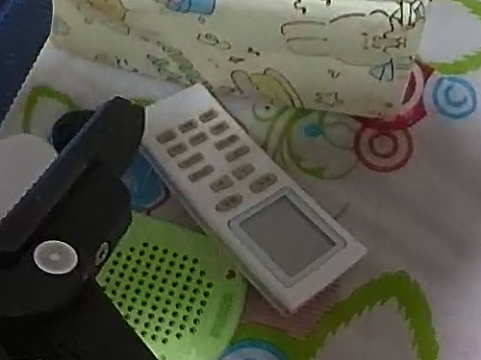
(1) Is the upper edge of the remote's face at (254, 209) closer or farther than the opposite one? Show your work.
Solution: Normal (right, down, forward): [0.09, -0.46, -0.89]
Result: Farther.
